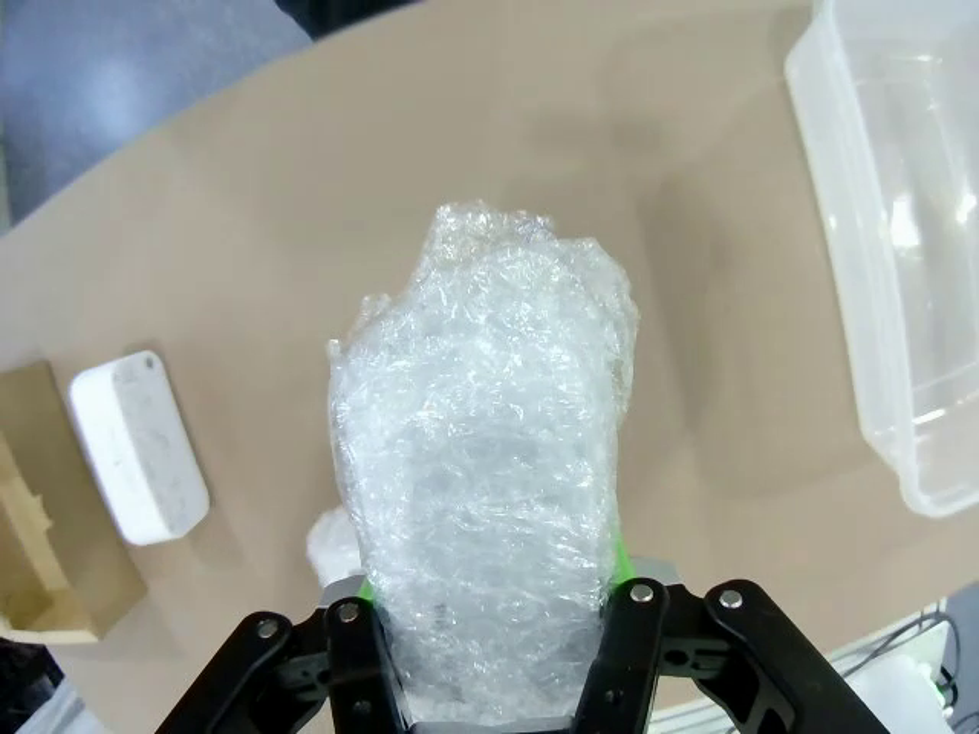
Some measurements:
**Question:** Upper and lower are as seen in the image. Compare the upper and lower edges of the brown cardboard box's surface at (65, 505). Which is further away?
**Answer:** Upper

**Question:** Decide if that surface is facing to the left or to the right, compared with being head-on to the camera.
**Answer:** Right

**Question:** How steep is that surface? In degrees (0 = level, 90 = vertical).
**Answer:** 89°

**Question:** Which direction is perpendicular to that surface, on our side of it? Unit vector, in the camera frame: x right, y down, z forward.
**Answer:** (0.95, -0.29, -0.12)

